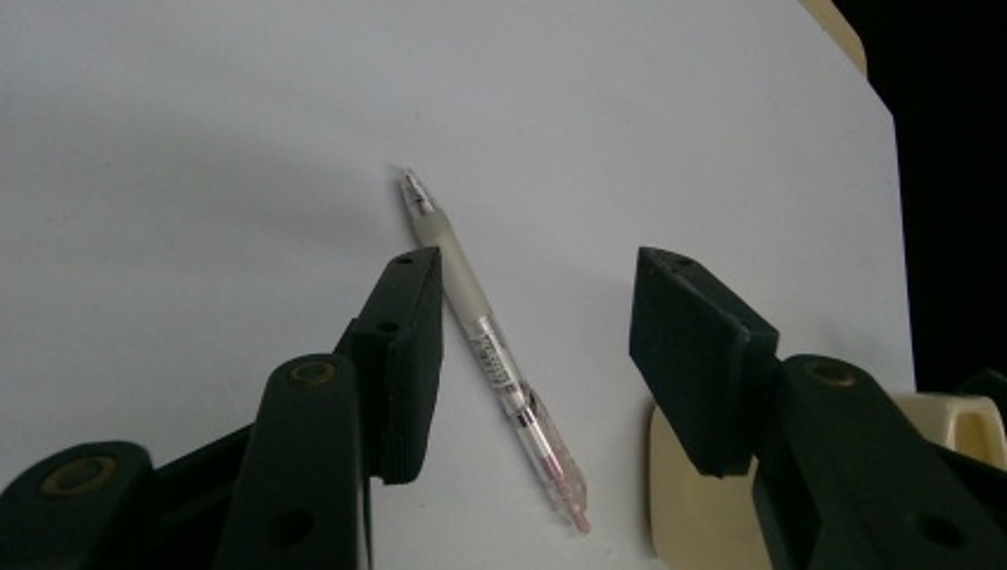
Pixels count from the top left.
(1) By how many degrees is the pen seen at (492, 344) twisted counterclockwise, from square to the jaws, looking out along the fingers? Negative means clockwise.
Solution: 26
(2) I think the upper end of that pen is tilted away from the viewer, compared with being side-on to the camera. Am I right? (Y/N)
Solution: N
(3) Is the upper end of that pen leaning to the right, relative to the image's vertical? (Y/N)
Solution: N
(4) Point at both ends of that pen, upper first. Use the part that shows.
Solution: (402, 168) and (588, 532)
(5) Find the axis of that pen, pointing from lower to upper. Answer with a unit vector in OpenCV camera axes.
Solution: x=-0.43, y=-0.88, z=-0.20
